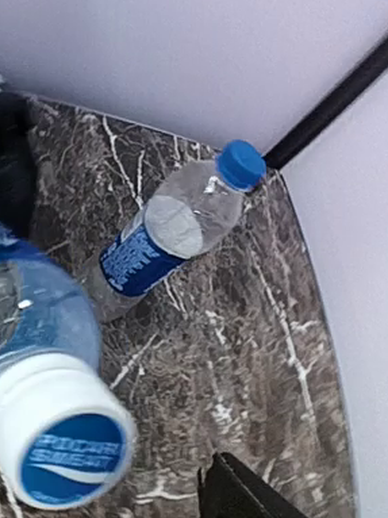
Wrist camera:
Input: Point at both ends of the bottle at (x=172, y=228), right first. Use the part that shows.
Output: (x=254, y=148) and (x=87, y=305)
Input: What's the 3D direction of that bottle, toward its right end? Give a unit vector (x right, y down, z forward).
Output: x=0.63, y=-0.51, z=-0.59
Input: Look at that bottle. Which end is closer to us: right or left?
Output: right
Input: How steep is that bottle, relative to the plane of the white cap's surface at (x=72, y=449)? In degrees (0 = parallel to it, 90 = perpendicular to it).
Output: 48 degrees
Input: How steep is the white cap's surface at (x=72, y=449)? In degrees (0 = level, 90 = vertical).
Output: 37 degrees
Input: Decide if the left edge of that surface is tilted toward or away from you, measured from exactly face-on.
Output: toward
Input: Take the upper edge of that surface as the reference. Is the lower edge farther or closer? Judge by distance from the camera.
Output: farther
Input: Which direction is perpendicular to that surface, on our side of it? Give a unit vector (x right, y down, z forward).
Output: x=0.63, y=0.19, z=-0.75
